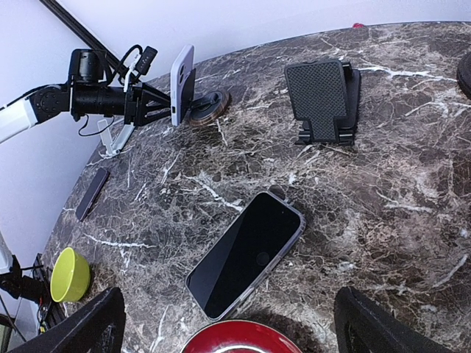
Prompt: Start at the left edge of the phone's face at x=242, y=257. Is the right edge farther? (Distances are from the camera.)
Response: no

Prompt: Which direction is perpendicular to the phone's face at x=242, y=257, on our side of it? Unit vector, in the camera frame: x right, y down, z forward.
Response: [-0.52, -0.50, -0.69]

